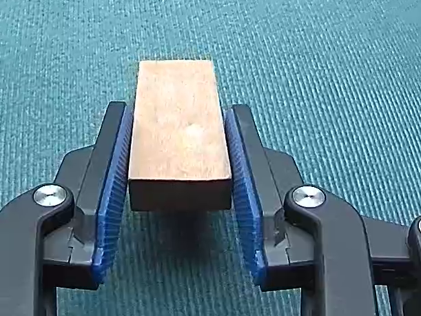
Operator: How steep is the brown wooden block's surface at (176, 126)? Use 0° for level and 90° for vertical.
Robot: 16°
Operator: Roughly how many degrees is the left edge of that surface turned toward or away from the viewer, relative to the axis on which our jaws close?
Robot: 2° away from the viewer
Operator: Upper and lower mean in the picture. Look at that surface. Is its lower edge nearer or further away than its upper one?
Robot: nearer
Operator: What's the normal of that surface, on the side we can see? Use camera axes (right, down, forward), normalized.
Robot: [0.04, -0.57, -0.82]
